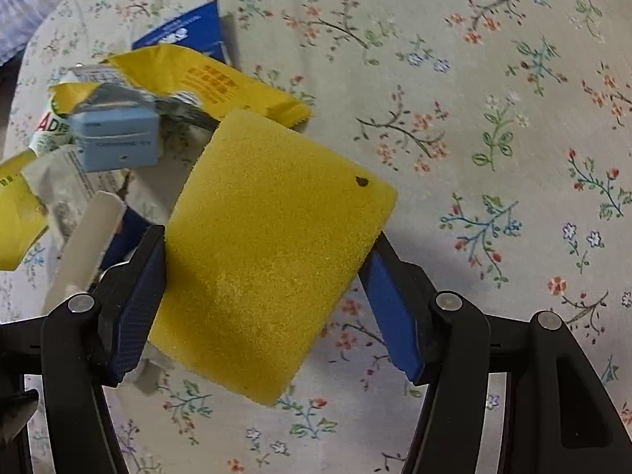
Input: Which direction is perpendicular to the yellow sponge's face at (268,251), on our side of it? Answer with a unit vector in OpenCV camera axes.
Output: (-0.04, 0.11, -0.99)
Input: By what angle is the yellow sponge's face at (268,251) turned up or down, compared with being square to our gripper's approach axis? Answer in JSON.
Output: {"direction": "up", "degrees": 24}
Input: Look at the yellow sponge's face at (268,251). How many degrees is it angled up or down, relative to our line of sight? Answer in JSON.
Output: {"direction": "down", "degrees": 8}
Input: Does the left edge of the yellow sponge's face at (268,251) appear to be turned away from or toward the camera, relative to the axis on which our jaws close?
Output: away
